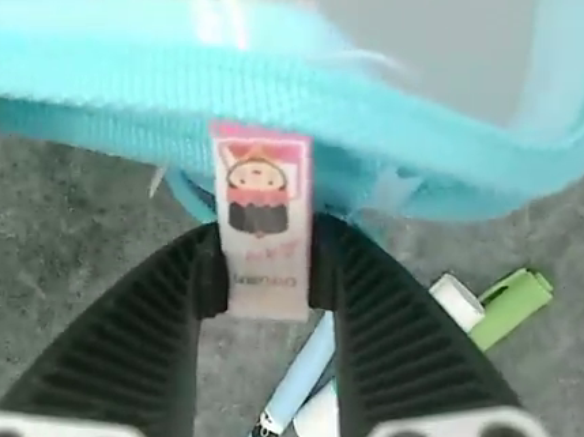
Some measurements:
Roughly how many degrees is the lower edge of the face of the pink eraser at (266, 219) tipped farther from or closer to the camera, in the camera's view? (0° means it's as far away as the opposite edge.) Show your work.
Normal (right, down, forward): x=0.08, y=0.58, z=-0.81
Result: 36 degrees farther

